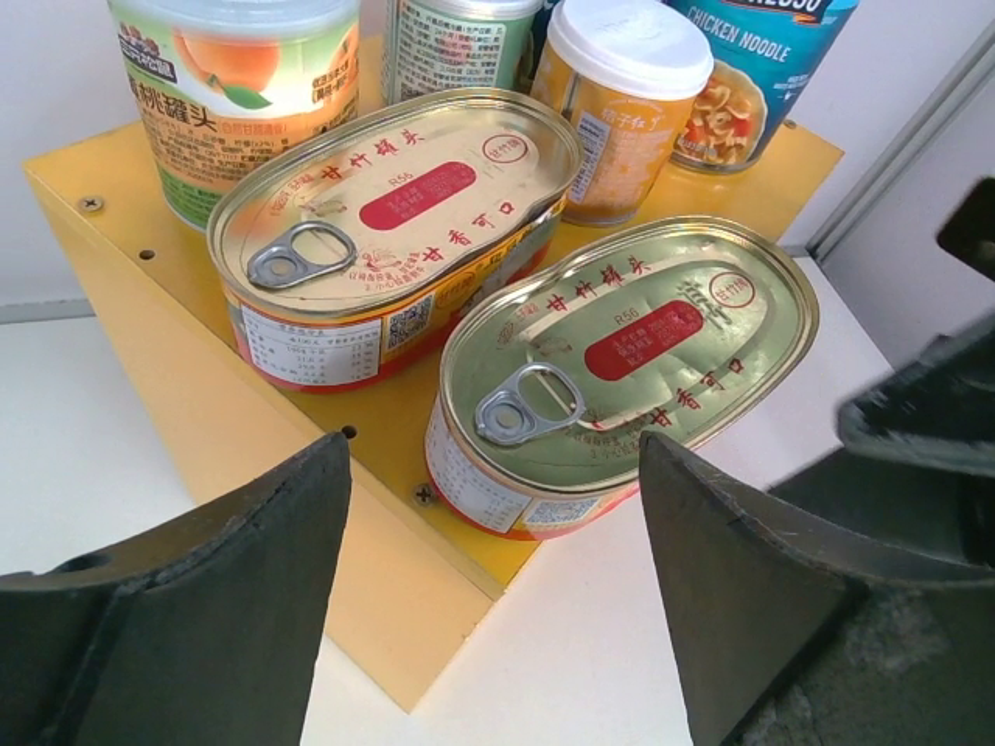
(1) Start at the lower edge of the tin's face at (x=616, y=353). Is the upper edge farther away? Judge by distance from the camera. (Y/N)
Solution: Y
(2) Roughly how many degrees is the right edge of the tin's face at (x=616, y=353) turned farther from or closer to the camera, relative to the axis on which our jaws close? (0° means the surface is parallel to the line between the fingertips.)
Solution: farther by 12°
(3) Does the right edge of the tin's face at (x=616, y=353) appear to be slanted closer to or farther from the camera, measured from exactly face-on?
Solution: farther
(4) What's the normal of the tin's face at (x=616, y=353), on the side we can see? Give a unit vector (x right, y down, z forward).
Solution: x=0.19, y=-0.54, z=-0.82
